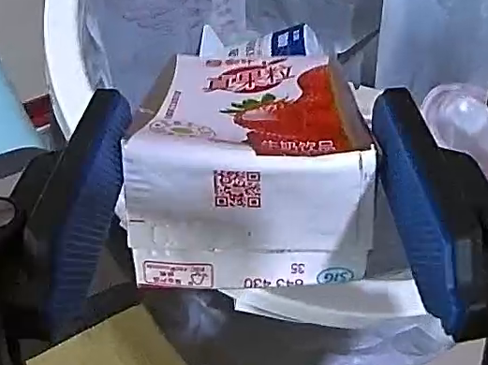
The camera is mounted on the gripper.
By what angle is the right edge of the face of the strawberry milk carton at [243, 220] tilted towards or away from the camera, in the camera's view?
5 degrees towards.
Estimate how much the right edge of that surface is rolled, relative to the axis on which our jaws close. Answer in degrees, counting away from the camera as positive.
-4
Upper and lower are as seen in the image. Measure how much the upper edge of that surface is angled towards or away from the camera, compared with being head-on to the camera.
42 degrees towards.
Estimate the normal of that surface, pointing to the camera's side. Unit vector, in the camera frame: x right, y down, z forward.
x=-0.07, y=0.61, z=-0.79
